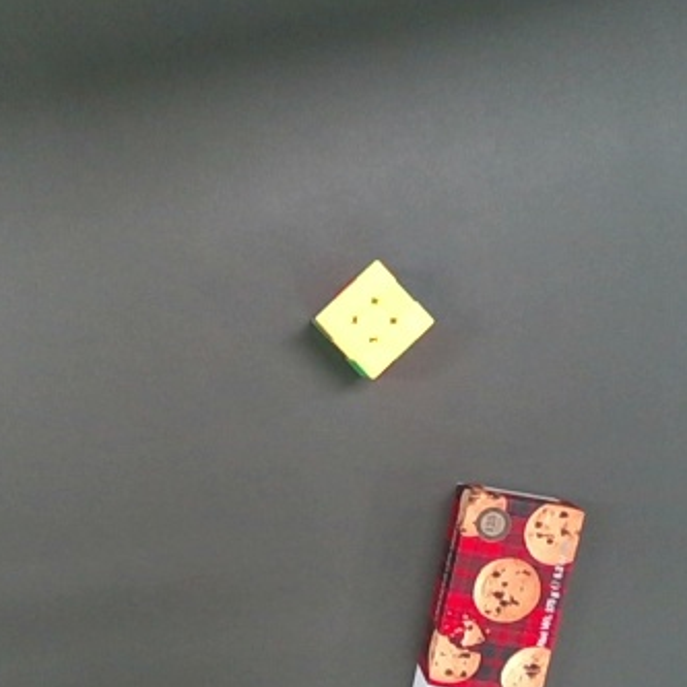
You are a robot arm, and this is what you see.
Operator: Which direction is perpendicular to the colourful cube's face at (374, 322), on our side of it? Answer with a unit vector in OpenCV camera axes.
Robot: [0.08, -0.01, -1.00]
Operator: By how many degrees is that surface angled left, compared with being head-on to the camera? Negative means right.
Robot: -7
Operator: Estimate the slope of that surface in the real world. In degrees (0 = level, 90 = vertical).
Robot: 2 degrees
